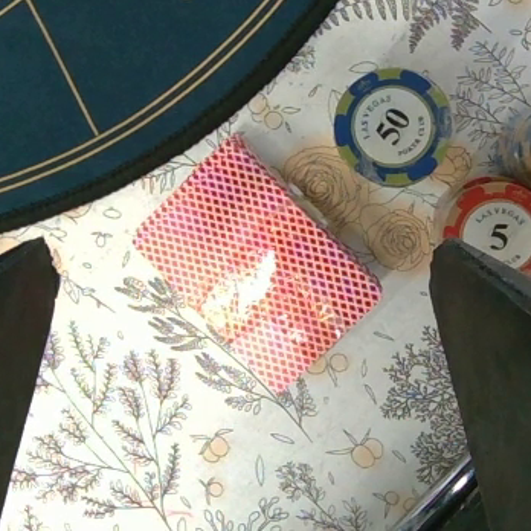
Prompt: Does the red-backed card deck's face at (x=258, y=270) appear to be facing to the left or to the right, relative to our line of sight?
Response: left

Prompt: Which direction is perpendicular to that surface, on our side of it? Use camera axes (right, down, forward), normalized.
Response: (-0.13, 0.17, -0.98)

